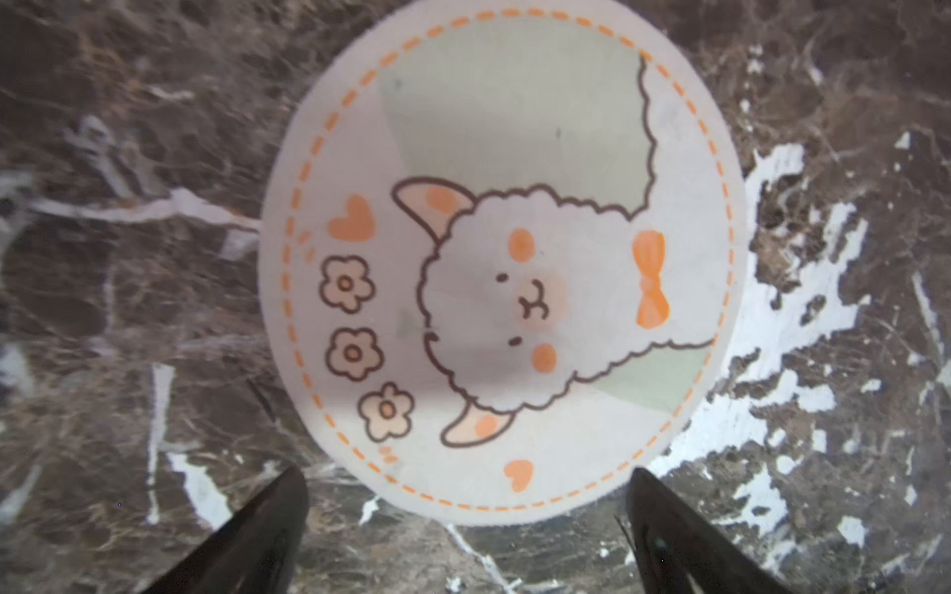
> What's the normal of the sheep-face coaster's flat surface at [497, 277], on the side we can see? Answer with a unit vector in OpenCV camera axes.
(0.20, 0.21, -0.96)
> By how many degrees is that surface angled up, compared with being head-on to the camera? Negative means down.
-9
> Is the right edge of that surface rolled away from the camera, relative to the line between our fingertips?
Yes
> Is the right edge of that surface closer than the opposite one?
No
